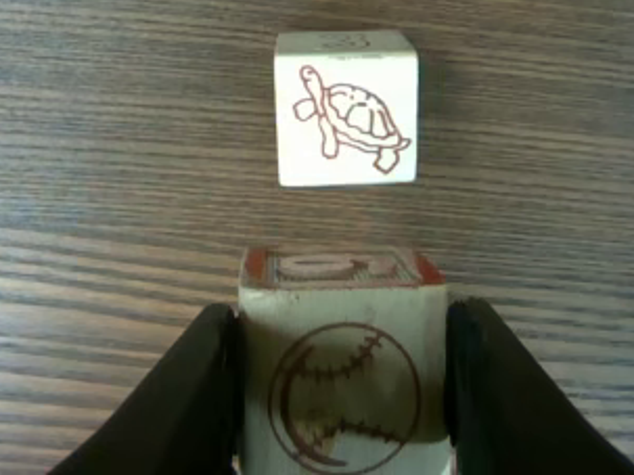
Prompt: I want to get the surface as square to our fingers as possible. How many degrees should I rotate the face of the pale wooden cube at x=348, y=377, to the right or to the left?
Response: Turn it to the left by 3 degrees

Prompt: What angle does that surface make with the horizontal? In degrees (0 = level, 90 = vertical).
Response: 14 degrees

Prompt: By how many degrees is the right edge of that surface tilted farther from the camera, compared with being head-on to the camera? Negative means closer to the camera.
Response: 3

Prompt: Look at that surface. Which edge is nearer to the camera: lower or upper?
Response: The upper edge

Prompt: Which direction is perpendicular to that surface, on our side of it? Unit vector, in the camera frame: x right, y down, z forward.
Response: (0.00, 0.22, -0.98)

